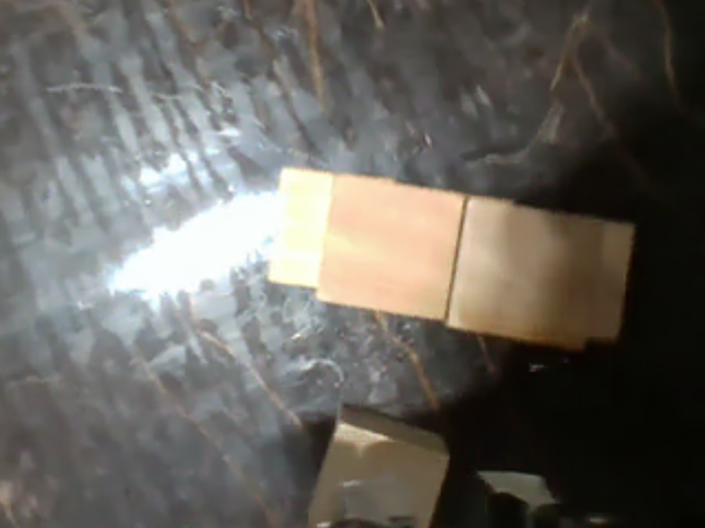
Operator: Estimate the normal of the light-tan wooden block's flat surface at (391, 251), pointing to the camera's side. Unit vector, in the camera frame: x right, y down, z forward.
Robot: x=-0.05, y=0.03, z=-1.00
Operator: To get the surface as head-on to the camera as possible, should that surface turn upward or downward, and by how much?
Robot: turn it up by 1°
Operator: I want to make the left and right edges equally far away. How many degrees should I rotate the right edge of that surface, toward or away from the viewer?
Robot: turn it away from the viewer by 1°
